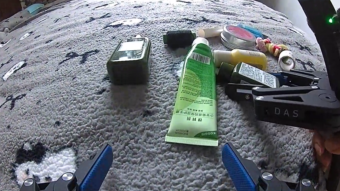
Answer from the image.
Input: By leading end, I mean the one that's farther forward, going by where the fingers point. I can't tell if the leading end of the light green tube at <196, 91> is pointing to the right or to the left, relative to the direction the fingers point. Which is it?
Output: Right.
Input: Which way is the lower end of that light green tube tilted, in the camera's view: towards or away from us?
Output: Towards.
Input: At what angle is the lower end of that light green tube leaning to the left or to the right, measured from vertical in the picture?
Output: 7 degrees left.
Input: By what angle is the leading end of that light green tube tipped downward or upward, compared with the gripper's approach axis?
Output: 38 degrees up.
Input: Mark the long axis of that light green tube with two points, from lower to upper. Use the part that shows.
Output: <189, 144> and <201, 37>
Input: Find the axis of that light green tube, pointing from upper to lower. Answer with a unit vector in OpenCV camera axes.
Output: (-0.20, 0.75, -0.64)
